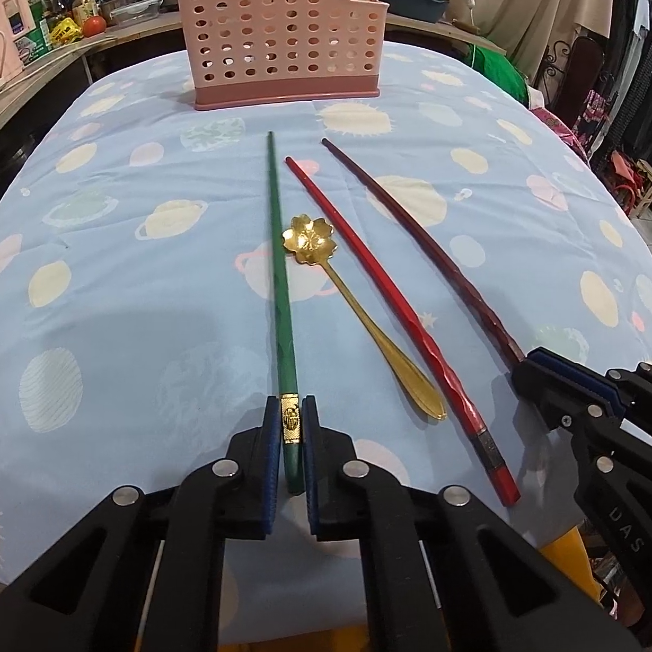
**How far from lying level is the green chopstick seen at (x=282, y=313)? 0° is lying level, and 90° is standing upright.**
1°

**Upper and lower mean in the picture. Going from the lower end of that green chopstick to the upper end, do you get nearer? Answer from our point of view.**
no

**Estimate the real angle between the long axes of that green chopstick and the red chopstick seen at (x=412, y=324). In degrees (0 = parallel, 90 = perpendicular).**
20°

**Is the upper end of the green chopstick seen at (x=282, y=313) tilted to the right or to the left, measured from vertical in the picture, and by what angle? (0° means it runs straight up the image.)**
4° left

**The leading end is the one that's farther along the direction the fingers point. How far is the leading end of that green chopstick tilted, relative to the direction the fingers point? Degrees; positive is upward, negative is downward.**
46

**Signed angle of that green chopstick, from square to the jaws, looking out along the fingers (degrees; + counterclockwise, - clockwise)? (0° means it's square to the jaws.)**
6

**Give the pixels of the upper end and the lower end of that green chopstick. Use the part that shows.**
(x=270, y=132) and (x=296, y=494)

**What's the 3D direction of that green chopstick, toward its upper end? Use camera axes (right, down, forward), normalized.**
(-0.13, -0.88, 0.45)

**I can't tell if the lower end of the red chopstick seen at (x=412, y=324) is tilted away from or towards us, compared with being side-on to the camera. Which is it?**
towards

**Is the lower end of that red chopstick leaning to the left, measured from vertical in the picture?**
no

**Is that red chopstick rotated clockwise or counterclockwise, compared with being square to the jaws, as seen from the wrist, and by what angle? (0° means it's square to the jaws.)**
33° CCW

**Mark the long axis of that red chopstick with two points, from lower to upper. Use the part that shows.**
(x=513, y=504) and (x=286, y=157)

